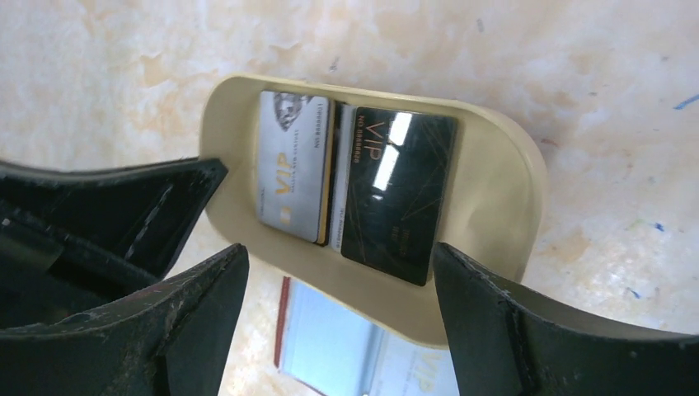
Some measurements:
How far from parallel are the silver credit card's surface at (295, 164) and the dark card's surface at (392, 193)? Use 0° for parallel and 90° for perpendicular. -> 3 degrees
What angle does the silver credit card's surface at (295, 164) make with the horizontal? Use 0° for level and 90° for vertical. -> 5 degrees
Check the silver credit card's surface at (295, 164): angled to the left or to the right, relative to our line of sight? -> left
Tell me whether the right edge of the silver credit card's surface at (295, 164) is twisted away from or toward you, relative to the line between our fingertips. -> toward
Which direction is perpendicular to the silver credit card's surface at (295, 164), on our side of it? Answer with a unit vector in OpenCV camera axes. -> [-0.52, 0.16, -0.84]
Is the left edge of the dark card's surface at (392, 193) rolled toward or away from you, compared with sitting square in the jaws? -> away
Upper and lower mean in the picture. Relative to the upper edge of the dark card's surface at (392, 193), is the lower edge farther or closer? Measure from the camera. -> farther
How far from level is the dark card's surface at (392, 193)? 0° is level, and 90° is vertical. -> 8 degrees
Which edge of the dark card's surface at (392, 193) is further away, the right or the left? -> left
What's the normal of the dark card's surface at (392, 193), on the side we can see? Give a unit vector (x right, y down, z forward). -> [-0.56, 0.18, -0.81]
